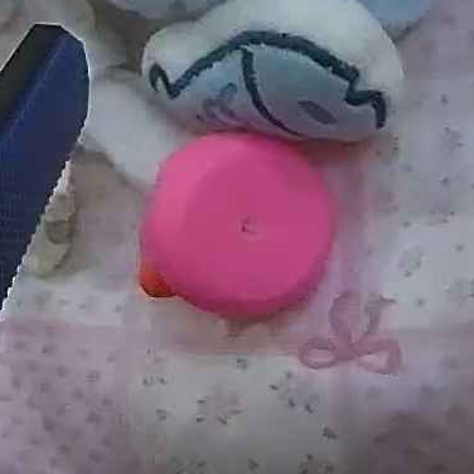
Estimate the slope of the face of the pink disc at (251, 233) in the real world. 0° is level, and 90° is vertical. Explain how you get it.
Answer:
Normal (right, down, forward): x=0.31, y=0.05, z=-0.95
Up: x=-0.46, y=0.11, z=-0.88
Result: 46 deg
